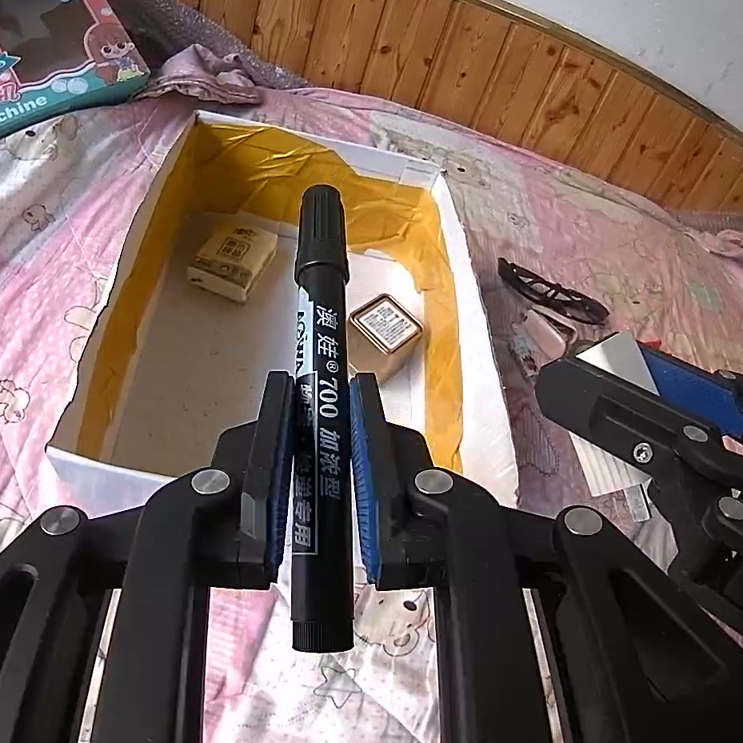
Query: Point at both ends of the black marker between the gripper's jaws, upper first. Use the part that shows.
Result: (319, 185) and (325, 653)
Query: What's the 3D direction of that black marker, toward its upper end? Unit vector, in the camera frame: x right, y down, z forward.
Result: (-0.06, -0.90, 0.43)
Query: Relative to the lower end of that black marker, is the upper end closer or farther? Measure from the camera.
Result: farther
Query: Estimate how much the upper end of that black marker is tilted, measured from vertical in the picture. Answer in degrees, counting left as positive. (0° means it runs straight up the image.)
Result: 1
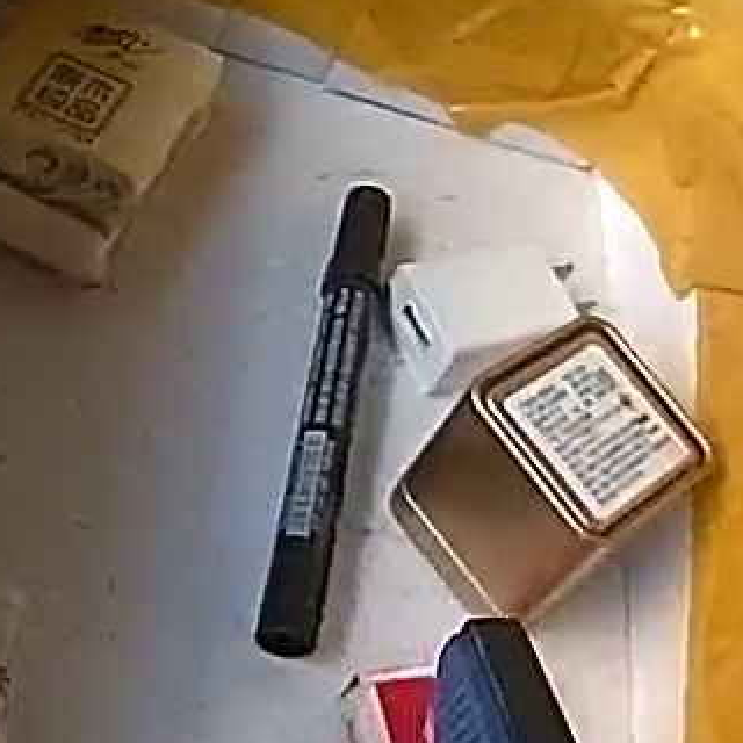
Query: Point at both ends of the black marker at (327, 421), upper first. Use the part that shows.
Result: (370, 186) and (281, 655)
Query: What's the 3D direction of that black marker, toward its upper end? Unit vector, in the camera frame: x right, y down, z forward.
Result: (0.13, -0.79, 0.59)
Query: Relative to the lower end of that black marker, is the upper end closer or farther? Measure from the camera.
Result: farther
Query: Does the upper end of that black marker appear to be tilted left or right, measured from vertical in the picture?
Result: right
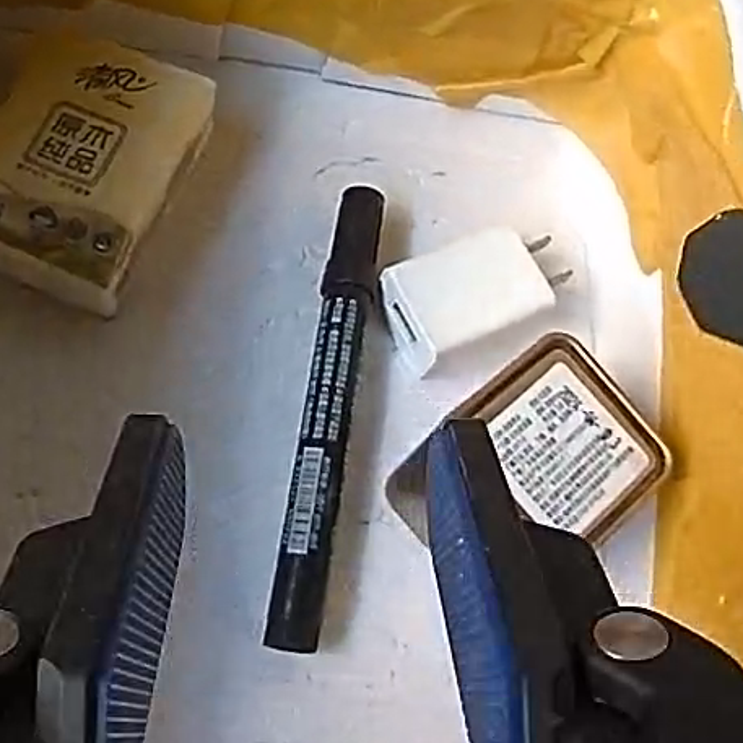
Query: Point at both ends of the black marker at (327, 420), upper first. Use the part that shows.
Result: (363, 186) and (288, 652)
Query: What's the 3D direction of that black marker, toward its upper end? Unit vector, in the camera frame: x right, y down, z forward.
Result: (0.13, -0.92, 0.37)
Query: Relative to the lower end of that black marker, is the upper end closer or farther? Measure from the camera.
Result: farther
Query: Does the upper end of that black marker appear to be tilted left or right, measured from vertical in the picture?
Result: right
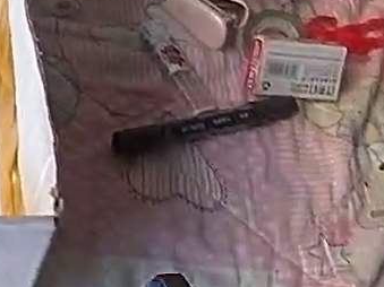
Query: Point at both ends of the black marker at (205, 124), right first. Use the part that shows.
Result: (298, 102) and (111, 145)
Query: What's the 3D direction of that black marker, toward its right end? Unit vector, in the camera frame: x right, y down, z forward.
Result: (0.83, -0.19, 0.52)
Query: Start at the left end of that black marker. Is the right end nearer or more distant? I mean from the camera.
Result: more distant
